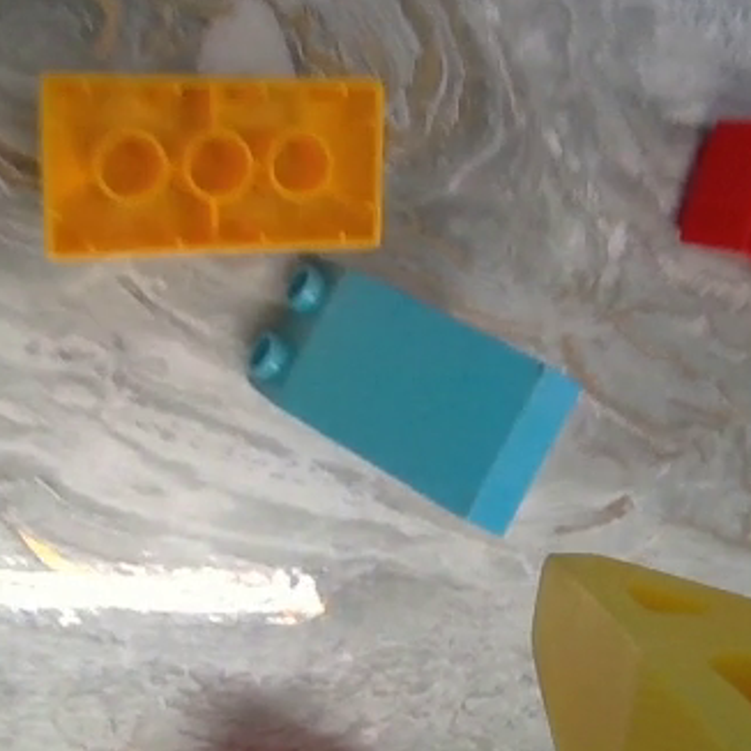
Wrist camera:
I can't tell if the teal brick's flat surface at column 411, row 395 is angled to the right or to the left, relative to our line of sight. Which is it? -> To the left.
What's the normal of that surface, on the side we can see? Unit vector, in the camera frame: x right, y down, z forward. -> x=-0.29, y=-0.12, z=-0.95
